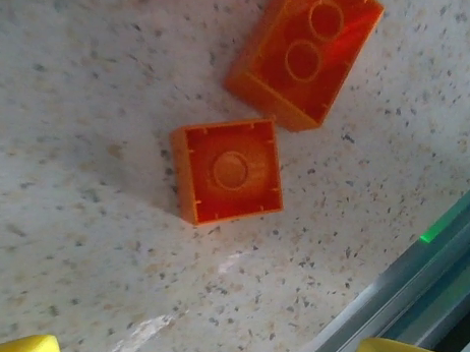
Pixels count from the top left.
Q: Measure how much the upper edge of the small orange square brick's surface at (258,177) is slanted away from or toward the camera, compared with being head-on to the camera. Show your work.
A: Normal (right, down, forward): [0.29, 0.01, -0.96]
Result: Toward by 1 deg
